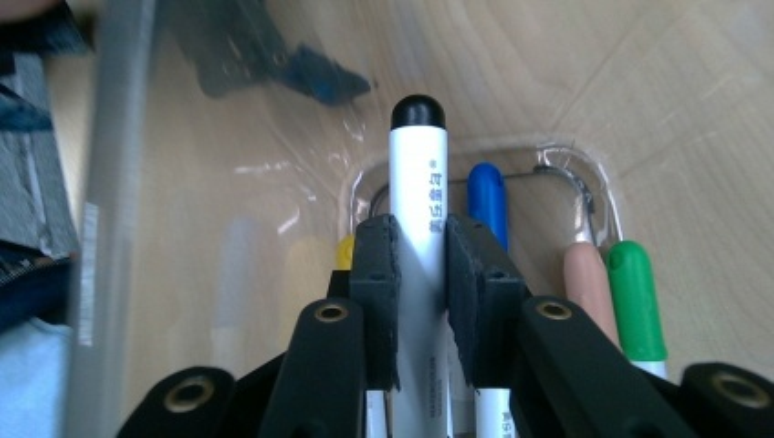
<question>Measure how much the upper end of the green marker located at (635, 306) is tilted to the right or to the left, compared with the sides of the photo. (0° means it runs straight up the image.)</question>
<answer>Left by 10°</answer>
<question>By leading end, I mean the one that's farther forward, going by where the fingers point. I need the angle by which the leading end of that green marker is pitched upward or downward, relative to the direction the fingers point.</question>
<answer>Up by 58°</answer>
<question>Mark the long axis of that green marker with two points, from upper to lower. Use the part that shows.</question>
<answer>(624, 241) and (648, 376)</answer>
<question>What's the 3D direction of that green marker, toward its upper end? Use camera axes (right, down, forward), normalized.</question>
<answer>[-0.03, -0.97, 0.25]</answer>
